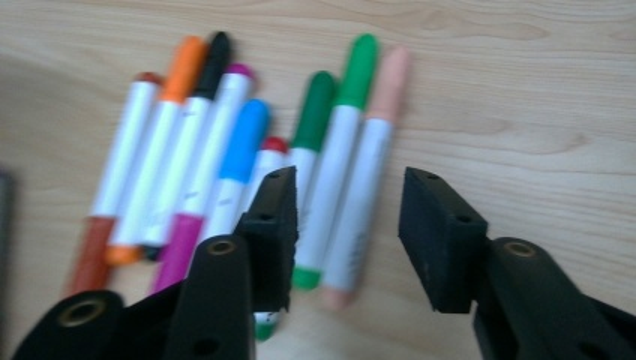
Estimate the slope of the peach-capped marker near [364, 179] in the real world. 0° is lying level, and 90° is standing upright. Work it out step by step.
Ends: upper [399, 46]; lower [330, 308]
Axis, lower to upper (right, down, forward): [0.28, -0.93, 0.23]
Up: [-0.16, -0.29, -0.94]
Result: 1 deg
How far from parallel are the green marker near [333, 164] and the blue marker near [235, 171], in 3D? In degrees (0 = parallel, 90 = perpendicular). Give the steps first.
Ends: upper [369, 34]; lower [299, 288]
Axis, lower to upper (right, down, forward): [0.27, -0.94, 0.23]
Other ends: upper [258, 100]; lower [212, 244]
Other axis, lower to upper: [0.23, -0.94, 0.25]
Result: 2 deg
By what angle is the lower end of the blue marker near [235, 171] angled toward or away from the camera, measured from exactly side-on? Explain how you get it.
Ends: lower [212, 244]; upper [258, 100]
Axis, upper to lower (right, down, forward): [-0.23, 0.94, -0.25]
Result: toward by 13 deg
